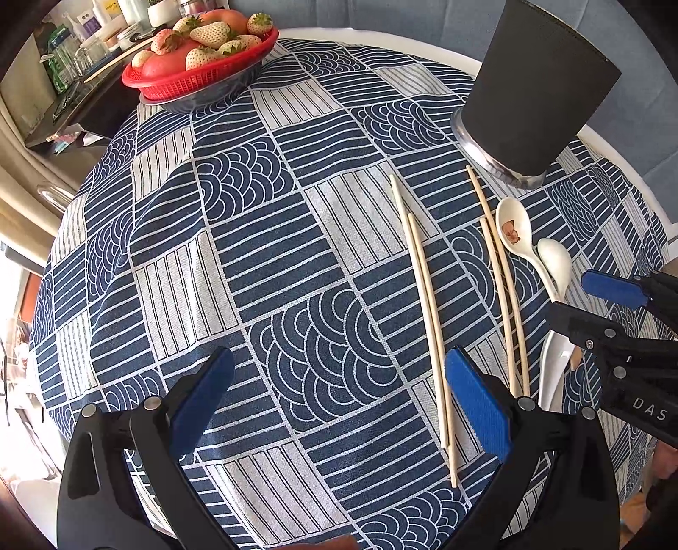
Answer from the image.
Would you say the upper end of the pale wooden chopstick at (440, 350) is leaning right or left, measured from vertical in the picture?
Left.
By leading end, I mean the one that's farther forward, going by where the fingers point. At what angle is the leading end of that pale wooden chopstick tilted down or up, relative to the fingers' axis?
57° up.
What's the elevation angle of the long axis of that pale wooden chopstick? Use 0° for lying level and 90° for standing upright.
0°.
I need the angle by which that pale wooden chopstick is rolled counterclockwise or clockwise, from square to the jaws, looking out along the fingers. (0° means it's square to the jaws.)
9° counterclockwise.
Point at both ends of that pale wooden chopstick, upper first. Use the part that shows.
(409, 212) and (453, 487)
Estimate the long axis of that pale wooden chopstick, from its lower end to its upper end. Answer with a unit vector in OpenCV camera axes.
x=-0.14, y=-0.95, z=0.29
